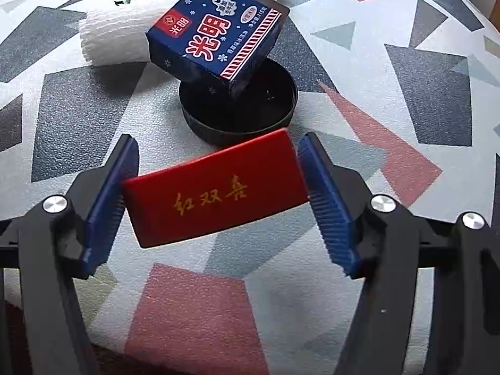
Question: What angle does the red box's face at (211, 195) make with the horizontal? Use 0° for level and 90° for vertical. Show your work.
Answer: Normal (right, down, forward): x=-0.03, y=0.23, z=-0.97
Up: x=0.07, y=-0.47, z=-0.88
Result: 42°

